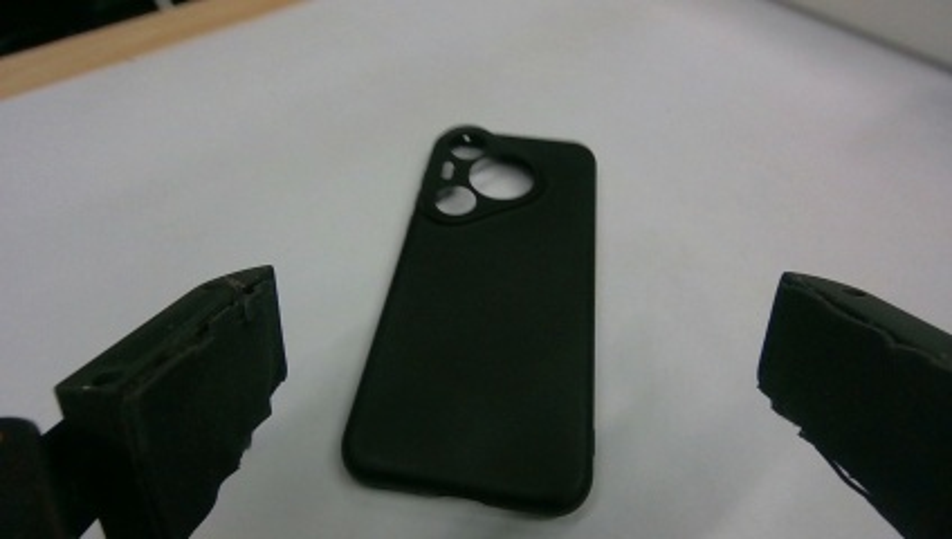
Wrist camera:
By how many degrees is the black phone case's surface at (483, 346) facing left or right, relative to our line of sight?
Right by 1 deg.
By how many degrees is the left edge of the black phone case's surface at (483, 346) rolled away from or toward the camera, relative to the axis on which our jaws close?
0 deg.
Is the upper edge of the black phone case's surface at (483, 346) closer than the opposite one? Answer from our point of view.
Nope.
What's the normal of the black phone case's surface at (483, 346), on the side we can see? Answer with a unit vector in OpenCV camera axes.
x=0.00, y=-0.59, z=-0.81
